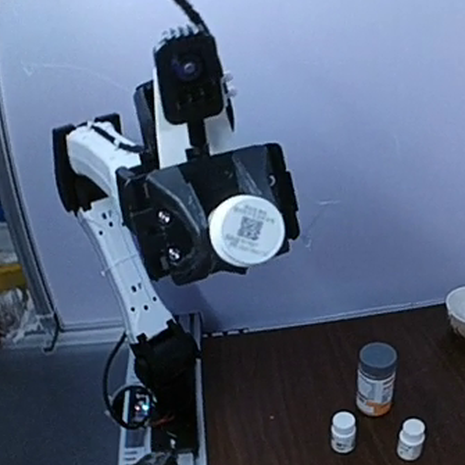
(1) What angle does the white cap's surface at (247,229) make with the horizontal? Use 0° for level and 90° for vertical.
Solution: 68°
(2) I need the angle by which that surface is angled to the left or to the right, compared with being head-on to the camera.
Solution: 11° right
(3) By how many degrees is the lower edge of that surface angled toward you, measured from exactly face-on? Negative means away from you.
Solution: -5
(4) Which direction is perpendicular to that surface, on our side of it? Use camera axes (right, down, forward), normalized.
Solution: [0.16, 0.09, -0.98]
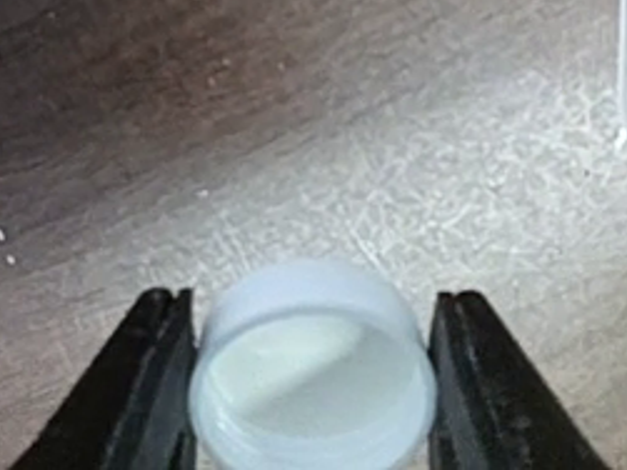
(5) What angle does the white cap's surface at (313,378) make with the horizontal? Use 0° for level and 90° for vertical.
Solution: 7°
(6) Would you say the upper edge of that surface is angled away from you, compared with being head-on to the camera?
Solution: No
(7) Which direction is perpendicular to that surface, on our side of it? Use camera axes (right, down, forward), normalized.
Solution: [0.00, 0.30, -0.95]
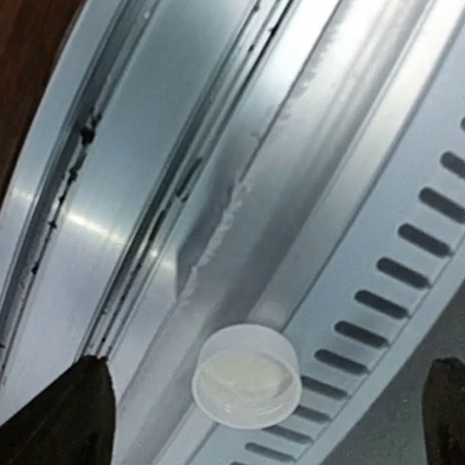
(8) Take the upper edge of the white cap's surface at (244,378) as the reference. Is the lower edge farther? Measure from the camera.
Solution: Yes
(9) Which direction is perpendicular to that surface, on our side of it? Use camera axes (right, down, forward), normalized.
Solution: [-0.09, 0.33, -0.94]
